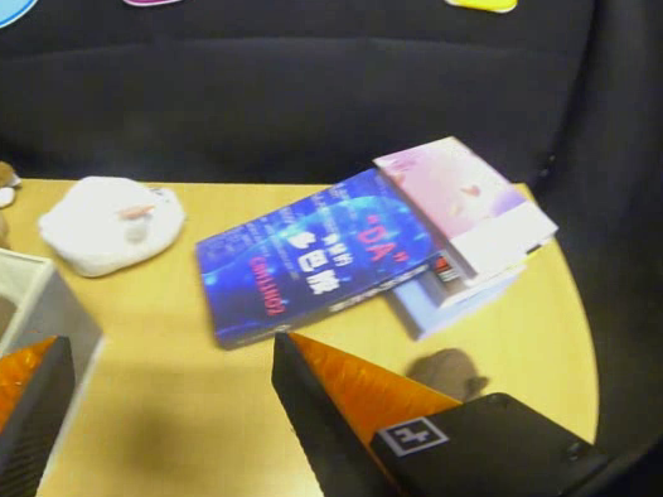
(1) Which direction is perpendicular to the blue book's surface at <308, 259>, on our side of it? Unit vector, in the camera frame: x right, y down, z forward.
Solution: (-0.14, -0.56, -0.82)
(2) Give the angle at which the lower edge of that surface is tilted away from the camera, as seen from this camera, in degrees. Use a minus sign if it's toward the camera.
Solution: -33
